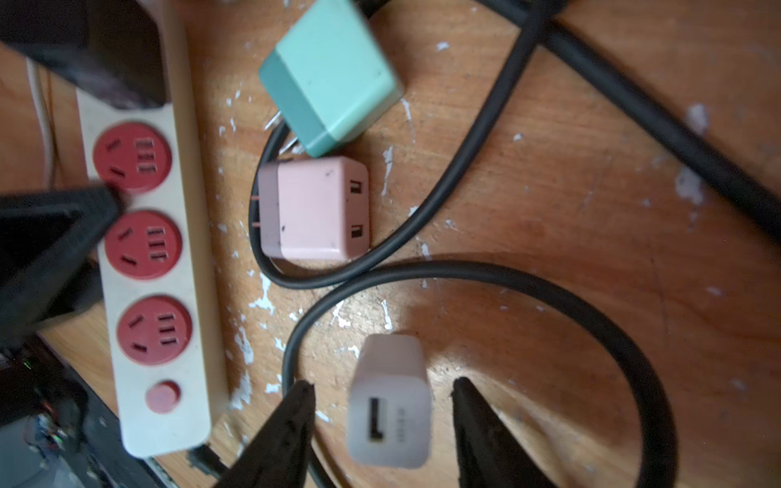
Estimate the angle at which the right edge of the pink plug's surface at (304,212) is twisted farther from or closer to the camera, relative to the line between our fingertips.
Closer by 22 degrees.
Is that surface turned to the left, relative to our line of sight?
Yep.
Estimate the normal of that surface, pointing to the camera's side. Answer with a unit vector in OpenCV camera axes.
(-0.35, 0.11, -0.93)
